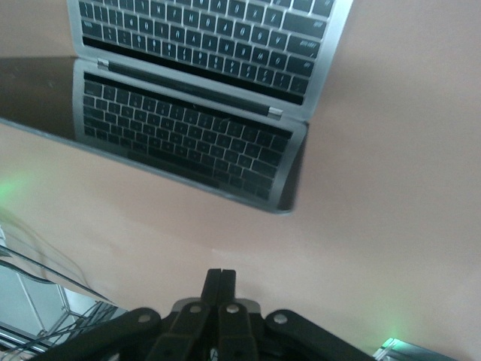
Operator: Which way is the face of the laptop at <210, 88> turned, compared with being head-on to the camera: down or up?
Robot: Down.
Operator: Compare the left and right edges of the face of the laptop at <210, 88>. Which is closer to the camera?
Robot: Right.
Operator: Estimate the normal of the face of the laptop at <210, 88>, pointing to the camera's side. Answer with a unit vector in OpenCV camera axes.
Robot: (-0.28, 0.50, -0.82)
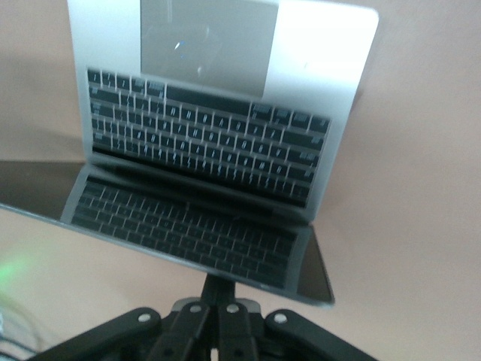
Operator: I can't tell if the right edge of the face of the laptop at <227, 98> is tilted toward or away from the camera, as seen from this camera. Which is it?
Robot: Toward.
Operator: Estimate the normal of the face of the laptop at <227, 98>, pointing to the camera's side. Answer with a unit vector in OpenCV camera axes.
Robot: (-0.27, 0.41, -0.87)
